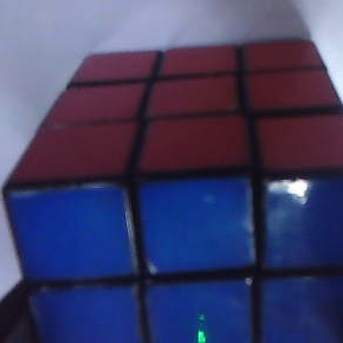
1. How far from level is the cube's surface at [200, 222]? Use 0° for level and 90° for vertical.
2 degrees
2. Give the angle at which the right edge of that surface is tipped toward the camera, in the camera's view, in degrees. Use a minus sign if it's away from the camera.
3
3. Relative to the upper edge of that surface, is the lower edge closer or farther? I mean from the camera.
farther
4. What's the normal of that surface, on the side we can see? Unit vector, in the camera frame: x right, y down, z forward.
[-0.10, 0.55, -0.83]
